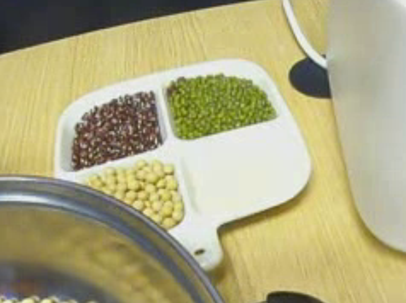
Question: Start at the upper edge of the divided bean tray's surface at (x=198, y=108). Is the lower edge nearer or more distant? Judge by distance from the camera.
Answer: Nearer

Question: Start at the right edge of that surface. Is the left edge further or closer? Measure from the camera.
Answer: Further

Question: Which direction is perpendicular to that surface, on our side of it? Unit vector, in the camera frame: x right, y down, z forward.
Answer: [-0.21, -0.72, -0.67]

